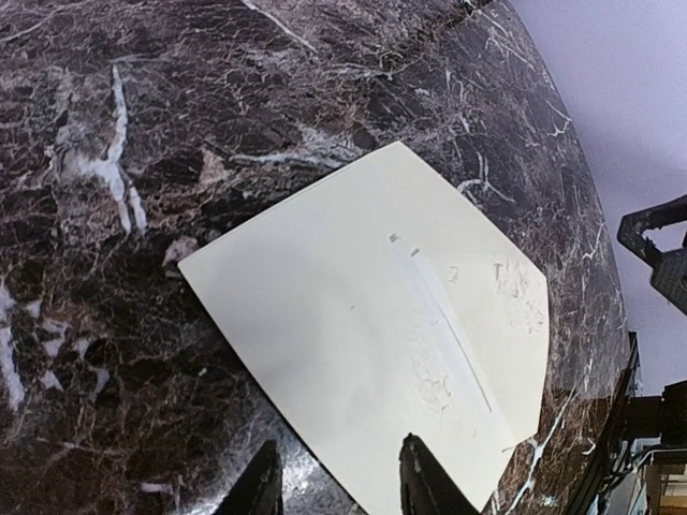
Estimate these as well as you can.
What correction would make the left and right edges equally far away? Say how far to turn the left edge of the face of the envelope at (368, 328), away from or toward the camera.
Turn it away from the camera by 38°
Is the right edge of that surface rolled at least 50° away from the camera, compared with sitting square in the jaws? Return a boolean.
False
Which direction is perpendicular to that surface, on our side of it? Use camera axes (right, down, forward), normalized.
[0.56, -0.17, -0.81]
